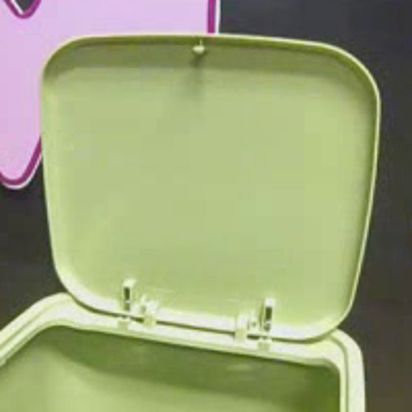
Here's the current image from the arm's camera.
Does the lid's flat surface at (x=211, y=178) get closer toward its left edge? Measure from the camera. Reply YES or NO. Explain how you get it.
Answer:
Normal (right, down, forward): x=-0.22, y=0.25, z=-0.94
Result: NO
